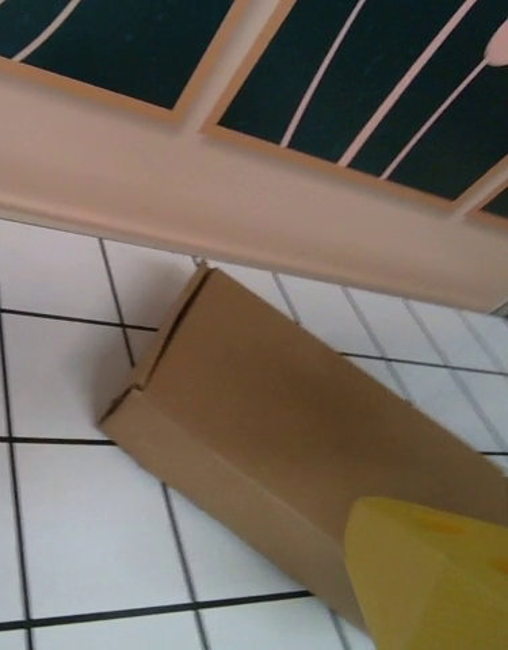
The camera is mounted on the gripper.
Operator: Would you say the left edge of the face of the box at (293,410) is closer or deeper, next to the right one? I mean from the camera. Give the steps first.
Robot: Normal (right, down, forward): x=0.56, y=-0.60, z=-0.57
Result: Closer.
